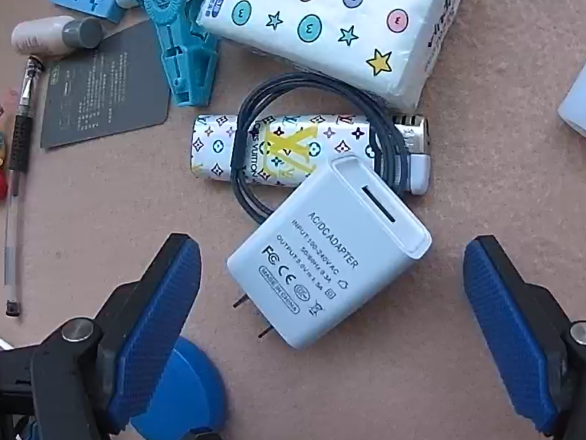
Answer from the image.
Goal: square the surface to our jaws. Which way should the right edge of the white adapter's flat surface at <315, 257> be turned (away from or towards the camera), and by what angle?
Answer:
Turn it 25° away from the camera
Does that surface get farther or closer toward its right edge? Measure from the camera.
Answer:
Closer
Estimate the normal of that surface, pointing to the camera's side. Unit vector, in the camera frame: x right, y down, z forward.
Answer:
(-0.48, 0.19, -0.85)
